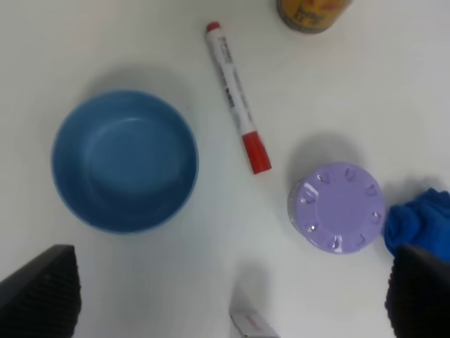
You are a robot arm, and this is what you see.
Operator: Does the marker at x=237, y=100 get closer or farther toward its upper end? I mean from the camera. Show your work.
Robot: Ends: upper x=209, y=23; lower x=263, y=171
Axis, lower to upper (right, down, forward): (-0.33, -0.93, 0.14)
Result: farther
